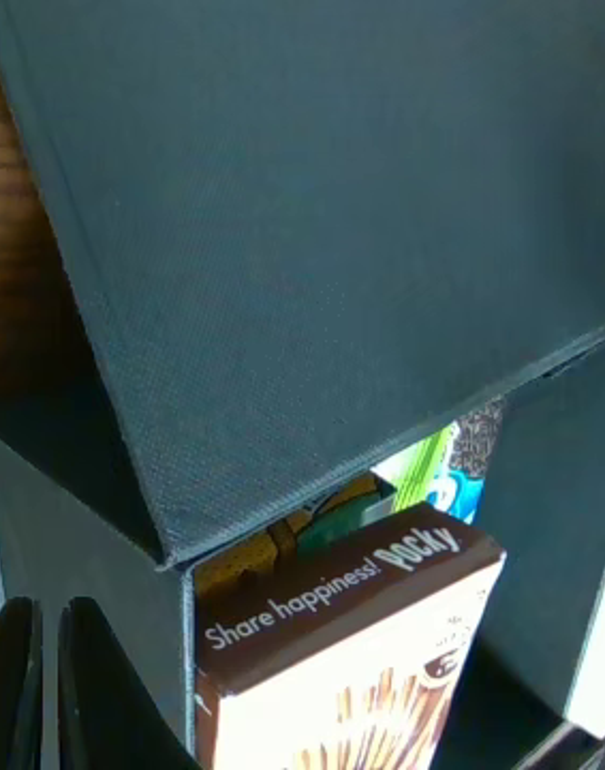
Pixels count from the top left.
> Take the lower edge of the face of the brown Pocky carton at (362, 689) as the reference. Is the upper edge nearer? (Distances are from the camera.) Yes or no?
Yes
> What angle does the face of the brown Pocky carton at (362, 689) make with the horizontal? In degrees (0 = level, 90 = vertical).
6°
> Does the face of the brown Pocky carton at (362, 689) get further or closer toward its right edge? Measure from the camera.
Further
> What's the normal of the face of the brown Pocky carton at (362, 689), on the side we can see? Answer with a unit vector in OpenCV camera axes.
x=0.69, y=0.32, z=-0.65
